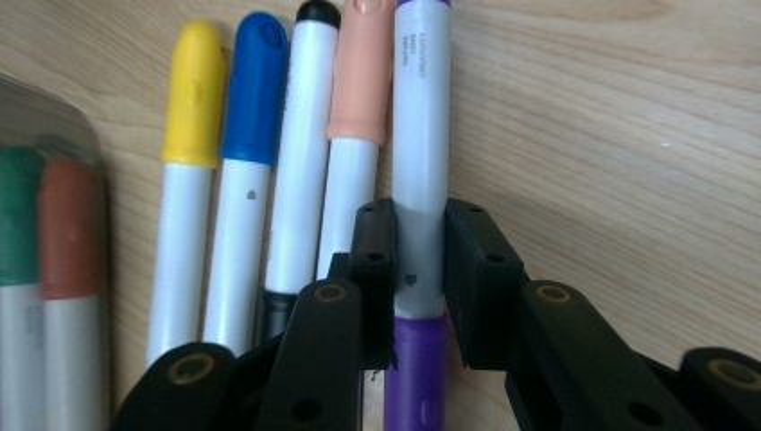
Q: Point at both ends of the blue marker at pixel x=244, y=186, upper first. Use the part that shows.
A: x=263, y=13 and x=227, y=354
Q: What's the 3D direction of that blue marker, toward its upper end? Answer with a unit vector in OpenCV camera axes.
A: (0.12, -0.99, -0.04)
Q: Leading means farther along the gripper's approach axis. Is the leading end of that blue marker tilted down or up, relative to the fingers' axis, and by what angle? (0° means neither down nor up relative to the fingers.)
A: 74° up
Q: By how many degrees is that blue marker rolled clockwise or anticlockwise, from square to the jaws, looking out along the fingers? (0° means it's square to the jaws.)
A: 7° clockwise
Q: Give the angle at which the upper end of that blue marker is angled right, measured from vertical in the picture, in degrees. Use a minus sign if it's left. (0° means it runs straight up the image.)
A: 6
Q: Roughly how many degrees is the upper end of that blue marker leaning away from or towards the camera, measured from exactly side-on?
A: 0°
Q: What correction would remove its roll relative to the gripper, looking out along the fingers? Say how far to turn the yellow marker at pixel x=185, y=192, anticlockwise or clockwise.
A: turn it 7° anticlockwise
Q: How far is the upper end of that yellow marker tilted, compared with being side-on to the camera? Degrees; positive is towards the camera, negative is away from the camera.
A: 3
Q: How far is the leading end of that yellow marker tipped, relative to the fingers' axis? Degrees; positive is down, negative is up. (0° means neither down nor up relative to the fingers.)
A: -74
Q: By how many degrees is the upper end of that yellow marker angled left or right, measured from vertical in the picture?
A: 6° right
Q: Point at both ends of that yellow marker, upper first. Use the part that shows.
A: x=205, y=23 and x=167, y=362
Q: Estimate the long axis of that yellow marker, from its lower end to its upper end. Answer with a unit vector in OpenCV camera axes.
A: (0.13, -0.99, -0.04)
